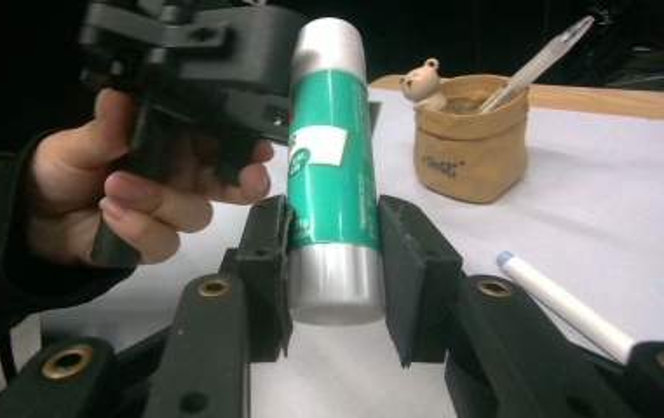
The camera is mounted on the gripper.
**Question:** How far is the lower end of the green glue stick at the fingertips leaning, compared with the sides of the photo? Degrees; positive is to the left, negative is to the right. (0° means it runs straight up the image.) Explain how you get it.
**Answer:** Ends: lower [337, 324]; upper [329, 17]
Result: -1

